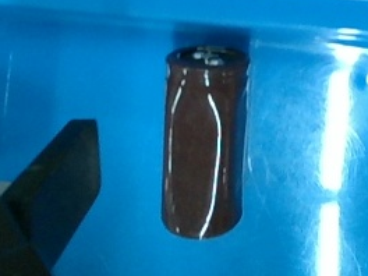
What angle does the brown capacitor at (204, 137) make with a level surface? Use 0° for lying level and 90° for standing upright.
1°
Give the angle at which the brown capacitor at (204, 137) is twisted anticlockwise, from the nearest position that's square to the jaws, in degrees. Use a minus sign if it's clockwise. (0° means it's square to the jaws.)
-4
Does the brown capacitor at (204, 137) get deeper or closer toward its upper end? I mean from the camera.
closer
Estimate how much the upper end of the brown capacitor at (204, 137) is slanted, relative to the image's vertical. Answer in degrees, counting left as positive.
-2
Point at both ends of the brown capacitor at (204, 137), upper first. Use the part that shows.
(207, 46) and (201, 239)
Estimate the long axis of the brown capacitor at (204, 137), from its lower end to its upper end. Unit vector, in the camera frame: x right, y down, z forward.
x=0.00, y=-0.92, z=-0.39
